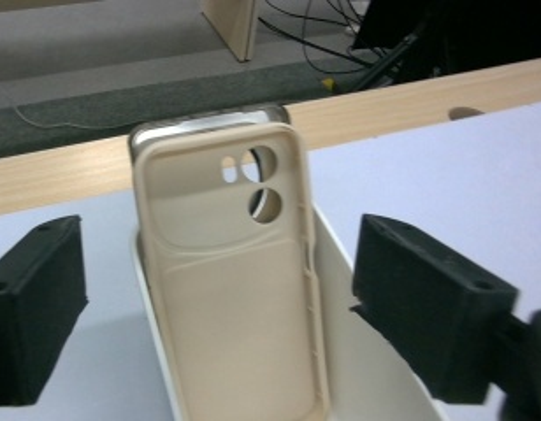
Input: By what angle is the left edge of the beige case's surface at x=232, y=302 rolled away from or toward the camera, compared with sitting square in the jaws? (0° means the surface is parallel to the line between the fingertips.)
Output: 12 deg toward the camera
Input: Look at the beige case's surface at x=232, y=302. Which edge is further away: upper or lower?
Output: The lower edge
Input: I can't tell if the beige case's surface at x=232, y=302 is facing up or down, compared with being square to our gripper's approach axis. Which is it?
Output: Up
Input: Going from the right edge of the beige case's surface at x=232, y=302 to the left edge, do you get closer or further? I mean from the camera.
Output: Closer
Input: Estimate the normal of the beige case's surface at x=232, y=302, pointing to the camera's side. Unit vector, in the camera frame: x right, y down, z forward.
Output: x=0.41, y=0.15, z=-0.90
